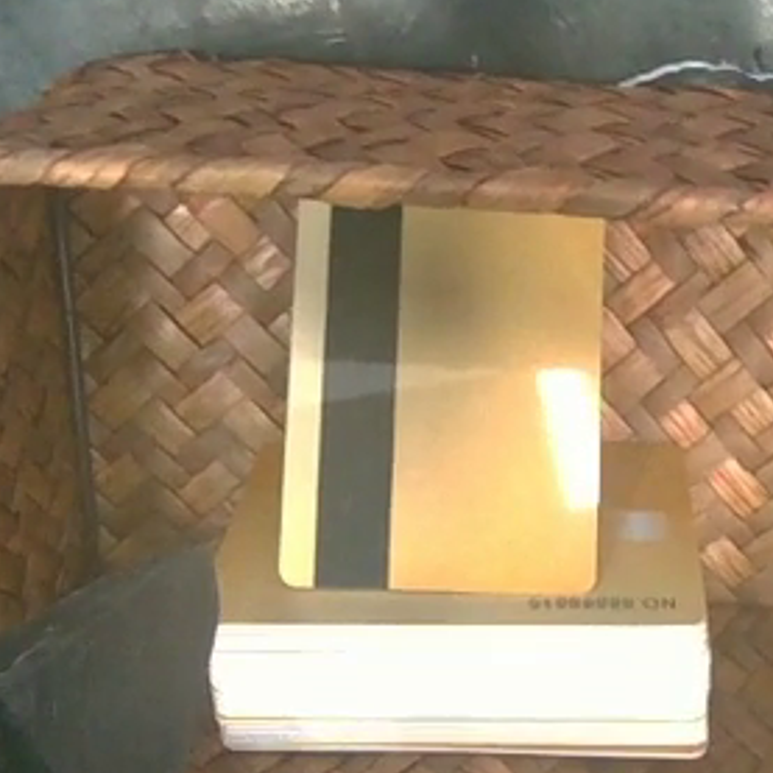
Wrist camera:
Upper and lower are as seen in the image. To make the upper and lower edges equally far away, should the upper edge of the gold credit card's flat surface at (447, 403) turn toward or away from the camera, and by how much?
turn it 7° toward the camera

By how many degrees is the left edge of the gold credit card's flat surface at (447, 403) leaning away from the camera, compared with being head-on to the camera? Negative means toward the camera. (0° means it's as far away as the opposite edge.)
6

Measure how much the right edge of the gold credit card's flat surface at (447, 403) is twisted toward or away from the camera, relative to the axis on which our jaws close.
2° toward the camera

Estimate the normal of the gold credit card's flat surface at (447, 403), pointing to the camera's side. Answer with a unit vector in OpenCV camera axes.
[-0.16, -0.13, -0.98]

